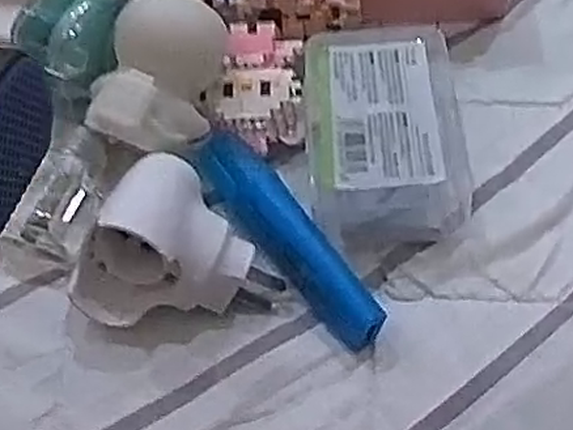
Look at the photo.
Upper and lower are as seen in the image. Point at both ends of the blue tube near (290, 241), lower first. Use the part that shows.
(374, 341) and (209, 136)
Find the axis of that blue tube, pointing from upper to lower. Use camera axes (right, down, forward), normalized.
x=0.55, y=0.71, z=-0.43
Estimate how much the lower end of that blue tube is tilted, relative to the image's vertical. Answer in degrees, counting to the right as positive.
39
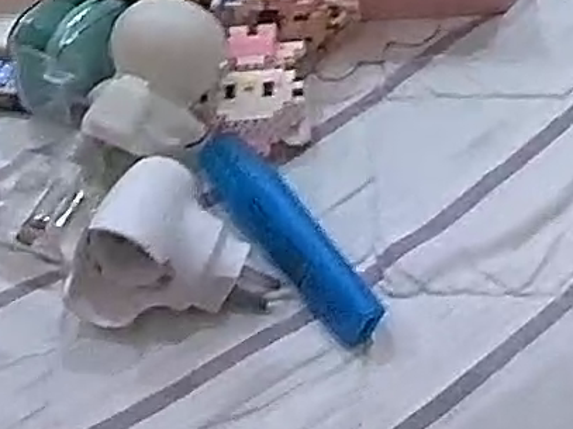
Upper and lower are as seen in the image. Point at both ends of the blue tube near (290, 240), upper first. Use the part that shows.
(206, 138) and (377, 338)
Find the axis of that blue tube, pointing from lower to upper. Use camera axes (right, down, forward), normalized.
x=-0.56, y=-0.68, z=0.48
